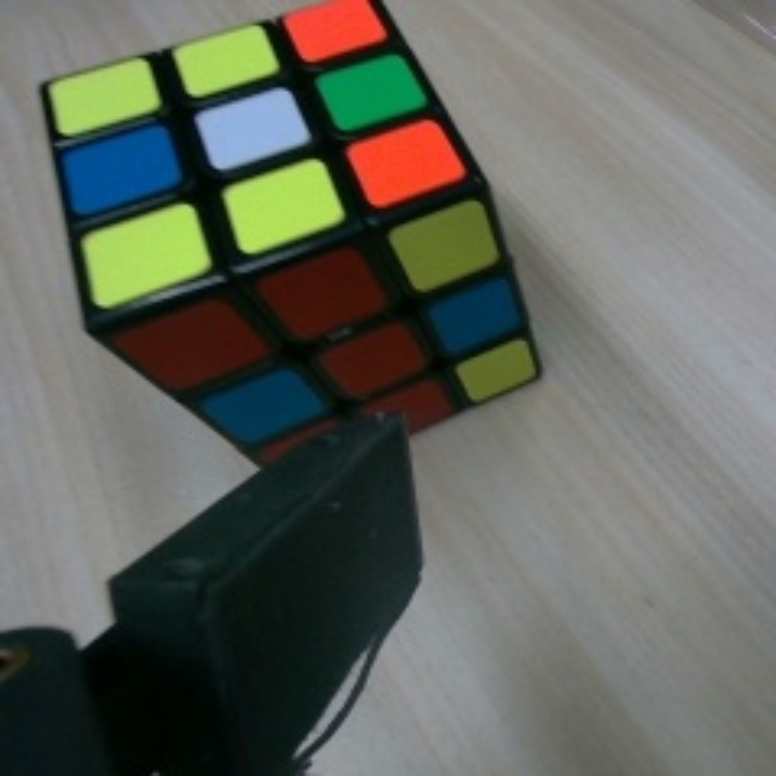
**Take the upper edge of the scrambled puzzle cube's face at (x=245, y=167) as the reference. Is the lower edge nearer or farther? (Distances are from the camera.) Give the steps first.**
Normal (right, down, forward): [-0.31, -0.44, -0.84]
Result: Nearer

